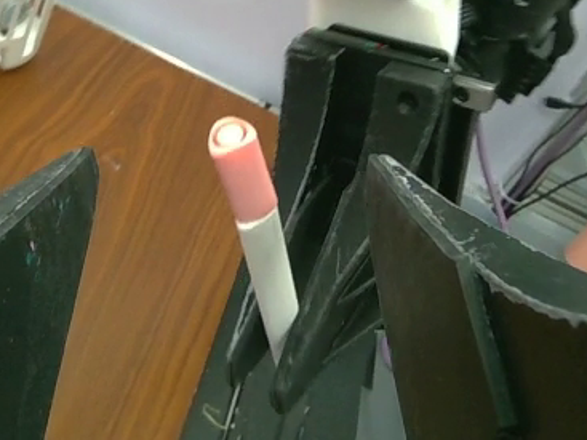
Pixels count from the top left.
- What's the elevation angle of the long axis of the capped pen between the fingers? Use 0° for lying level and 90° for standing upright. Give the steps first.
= Ends: upper (230, 116); lower (292, 356)
Axis, lower to upper (right, down, forward): x=-0.12, y=-0.61, z=-0.78
Up: x=0.41, y=-0.61, z=-0.68
Result: 59°
